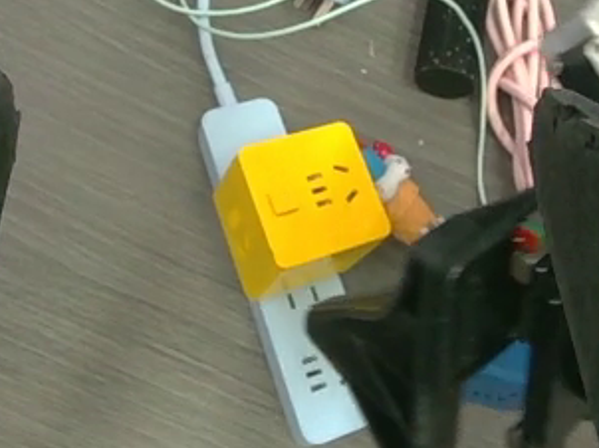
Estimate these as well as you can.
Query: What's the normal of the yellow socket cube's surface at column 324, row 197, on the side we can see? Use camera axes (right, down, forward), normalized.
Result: x=0.27, y=-0.29, z=-0.92
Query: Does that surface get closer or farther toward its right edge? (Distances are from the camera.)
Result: Farther.
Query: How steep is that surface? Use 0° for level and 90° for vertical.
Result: 2 degrees.
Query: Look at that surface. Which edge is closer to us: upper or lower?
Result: The lower edge.
